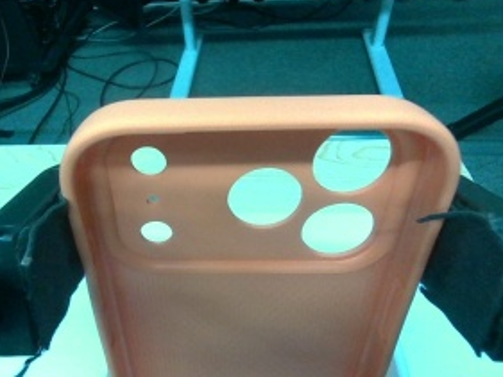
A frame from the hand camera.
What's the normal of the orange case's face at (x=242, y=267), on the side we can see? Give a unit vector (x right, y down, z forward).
[0.07, 0.48, -0.87]
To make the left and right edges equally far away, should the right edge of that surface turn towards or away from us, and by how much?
turn it 3° towards us
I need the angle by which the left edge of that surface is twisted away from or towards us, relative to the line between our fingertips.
2° away
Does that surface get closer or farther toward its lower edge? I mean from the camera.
farther
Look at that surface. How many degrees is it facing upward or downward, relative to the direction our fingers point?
7° down
